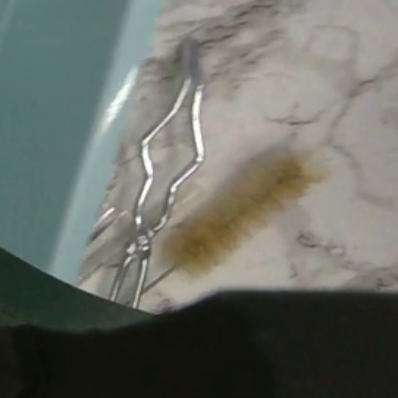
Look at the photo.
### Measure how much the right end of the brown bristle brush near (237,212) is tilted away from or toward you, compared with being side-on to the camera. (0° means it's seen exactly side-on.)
20 degrees away from me

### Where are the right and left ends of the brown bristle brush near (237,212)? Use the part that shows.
(304,153) and (175,267)

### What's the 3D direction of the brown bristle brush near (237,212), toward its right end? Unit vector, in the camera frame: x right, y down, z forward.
x=0.66, y=-0.68, z=0.32

